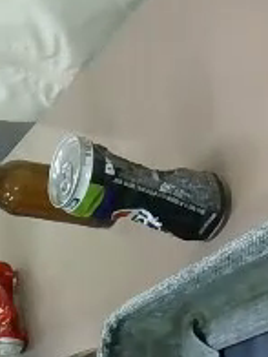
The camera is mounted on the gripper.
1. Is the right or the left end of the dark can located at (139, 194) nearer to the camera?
The left end.
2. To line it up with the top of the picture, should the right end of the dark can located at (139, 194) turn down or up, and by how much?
Turn it 12 deg up.
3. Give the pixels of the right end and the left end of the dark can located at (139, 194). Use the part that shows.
(229, 214) and (48, 176)
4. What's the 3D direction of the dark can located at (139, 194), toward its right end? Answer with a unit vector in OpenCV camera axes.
x=0.88, y=0.19, z=0.43
